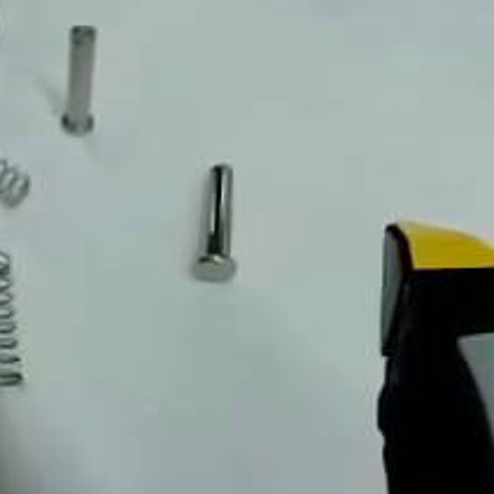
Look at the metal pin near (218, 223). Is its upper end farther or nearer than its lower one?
Farther
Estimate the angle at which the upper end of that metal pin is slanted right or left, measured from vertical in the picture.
3° right
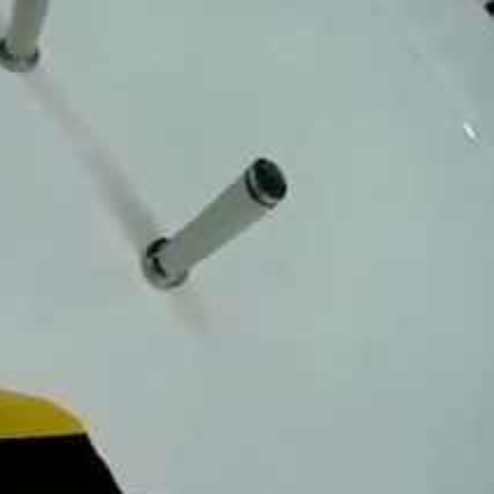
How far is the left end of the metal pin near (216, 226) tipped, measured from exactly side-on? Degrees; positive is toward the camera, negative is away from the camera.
-50
